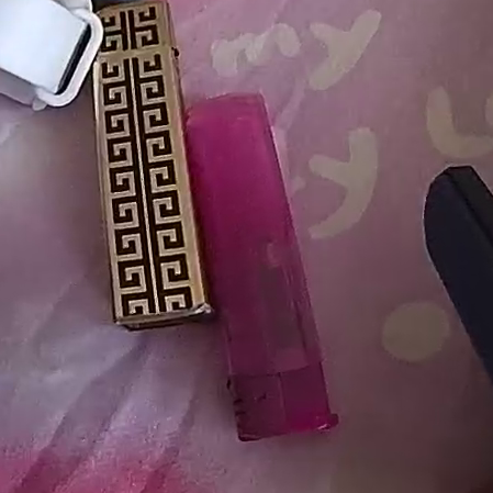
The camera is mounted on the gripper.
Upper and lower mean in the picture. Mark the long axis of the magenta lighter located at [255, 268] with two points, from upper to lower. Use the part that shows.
[215, 96] and [294, 438]

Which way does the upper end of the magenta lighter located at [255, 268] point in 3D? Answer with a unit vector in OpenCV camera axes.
(-0.21, -0.94, 0.28)

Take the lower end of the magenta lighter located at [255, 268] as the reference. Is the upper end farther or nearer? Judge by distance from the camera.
farther

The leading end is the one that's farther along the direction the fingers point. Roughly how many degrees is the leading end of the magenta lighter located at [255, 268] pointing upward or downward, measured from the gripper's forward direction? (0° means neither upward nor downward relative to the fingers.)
up by 36 degrees

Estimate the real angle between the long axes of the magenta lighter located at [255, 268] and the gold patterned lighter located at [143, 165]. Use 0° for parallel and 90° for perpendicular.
5 degrees

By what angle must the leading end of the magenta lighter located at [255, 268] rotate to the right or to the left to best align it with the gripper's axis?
turn it right by 13 degrees

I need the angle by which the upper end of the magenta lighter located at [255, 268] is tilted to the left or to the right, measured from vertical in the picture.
left by 13 degrees

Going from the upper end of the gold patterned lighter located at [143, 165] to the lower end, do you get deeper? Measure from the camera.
no

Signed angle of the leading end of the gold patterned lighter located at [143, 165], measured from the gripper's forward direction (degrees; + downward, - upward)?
-39

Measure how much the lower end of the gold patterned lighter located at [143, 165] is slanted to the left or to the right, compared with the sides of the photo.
right by 5 degrees

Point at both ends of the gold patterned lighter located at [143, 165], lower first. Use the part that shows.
[159, 327] and [130, 1]

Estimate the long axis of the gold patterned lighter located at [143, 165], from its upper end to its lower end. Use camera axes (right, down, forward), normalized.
(0.15, 0.96, -0.23)

